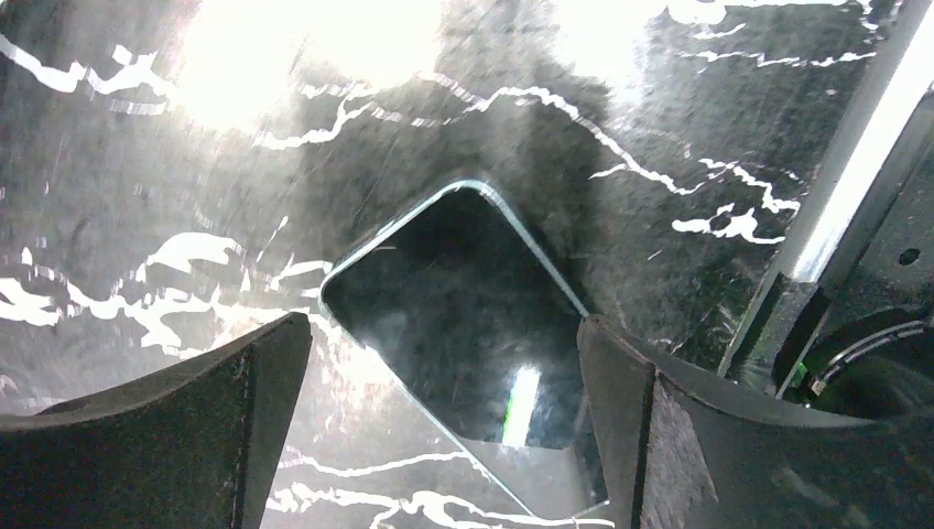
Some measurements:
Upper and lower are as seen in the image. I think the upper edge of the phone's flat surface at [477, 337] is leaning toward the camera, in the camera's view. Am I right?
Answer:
yep
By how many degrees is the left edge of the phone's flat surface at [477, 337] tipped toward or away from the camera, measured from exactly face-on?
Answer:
0 degrees
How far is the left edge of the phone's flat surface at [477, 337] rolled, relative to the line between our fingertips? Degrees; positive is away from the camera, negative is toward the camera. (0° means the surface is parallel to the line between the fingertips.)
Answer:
2
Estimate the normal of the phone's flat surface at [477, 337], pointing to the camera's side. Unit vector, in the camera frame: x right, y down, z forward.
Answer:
[-0.02, 0.43, -0.90]
